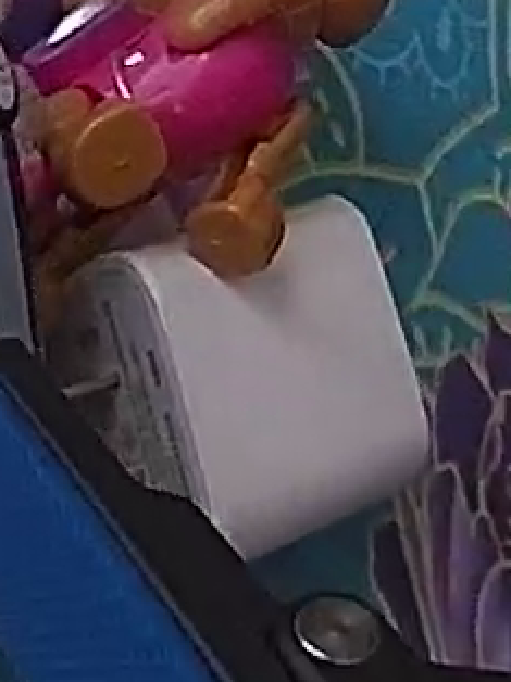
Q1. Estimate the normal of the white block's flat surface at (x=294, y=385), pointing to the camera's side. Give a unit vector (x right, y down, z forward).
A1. (0.62, -0.26, -0.74)

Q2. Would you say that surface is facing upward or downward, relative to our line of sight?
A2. Up.

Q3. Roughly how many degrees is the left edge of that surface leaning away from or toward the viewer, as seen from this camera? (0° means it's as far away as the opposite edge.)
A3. 41° toward.

